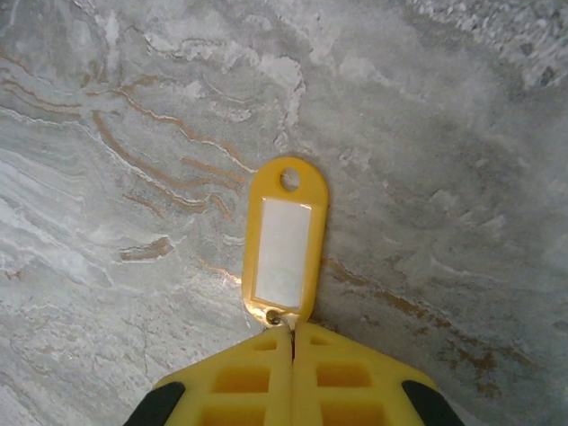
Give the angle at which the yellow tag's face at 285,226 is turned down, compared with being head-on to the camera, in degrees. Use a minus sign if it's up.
13
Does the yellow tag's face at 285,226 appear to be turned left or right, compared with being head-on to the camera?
left
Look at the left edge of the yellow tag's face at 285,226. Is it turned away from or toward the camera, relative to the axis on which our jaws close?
away
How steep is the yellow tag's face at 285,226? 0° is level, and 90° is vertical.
1°
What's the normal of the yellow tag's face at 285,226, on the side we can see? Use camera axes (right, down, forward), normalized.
(-0.40, 0.16, -0.90)
